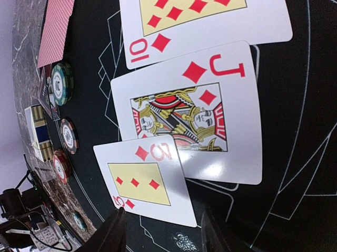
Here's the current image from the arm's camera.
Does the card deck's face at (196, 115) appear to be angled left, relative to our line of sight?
Yes.
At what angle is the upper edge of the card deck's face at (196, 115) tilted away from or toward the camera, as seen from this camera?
Toward by 12 deg.
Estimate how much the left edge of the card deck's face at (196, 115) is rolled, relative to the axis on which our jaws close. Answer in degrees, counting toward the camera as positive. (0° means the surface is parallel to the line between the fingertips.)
-36
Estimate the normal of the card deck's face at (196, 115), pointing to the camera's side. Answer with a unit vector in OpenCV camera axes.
[-0.57, 0.24, -0.79]
